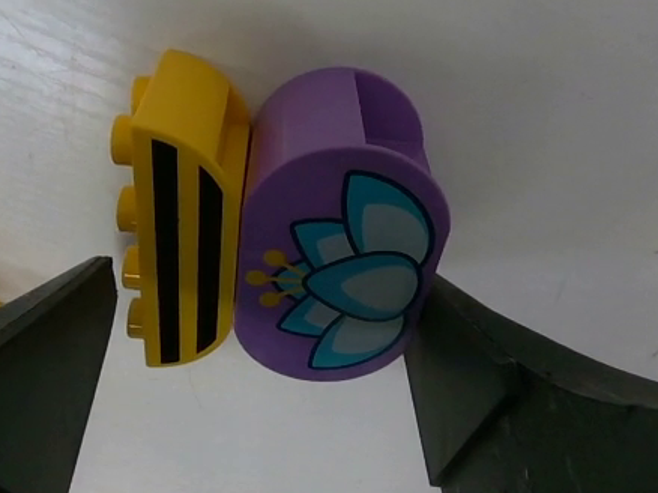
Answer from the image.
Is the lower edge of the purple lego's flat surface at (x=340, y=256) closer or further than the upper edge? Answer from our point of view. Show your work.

Normal (right, down, forward): x=0.03, y=0.64, z=-0.77
Result: Further.

